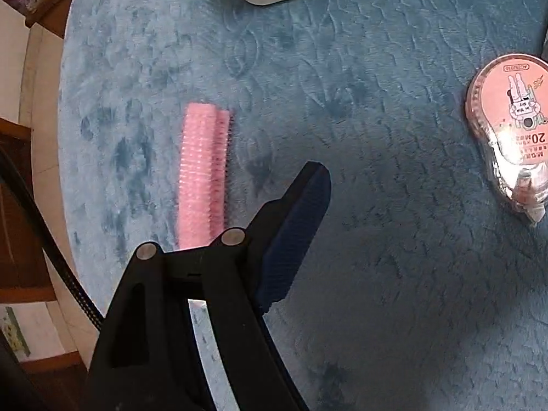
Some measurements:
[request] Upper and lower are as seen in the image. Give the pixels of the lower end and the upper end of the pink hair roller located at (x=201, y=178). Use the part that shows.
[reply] (x=201, y=252) and (x=208, y=103)
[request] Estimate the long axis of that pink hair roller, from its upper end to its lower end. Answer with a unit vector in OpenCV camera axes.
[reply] [-0.05, 1.00, 0.06]
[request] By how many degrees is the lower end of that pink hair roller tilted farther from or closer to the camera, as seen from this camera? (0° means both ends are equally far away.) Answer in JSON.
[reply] {"direction": "none", "degrees": 0}
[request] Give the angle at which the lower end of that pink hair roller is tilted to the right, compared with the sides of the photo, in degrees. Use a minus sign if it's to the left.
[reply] -3
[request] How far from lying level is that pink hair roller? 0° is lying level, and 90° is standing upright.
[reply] 3 degrees
